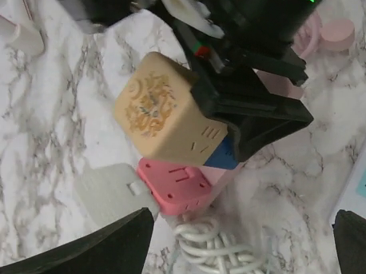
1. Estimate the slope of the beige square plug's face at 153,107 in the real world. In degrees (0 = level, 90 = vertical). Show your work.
Normal (right, down, forward): [-0.64, -0.13, -0.76]
Up: [-0.43, -0.25, -0.87]
Result: 16°.
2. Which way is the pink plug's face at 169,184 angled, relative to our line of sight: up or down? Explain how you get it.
Normal (right, down, forward): [0.30, -0.67, -0.68]
Result: Up.
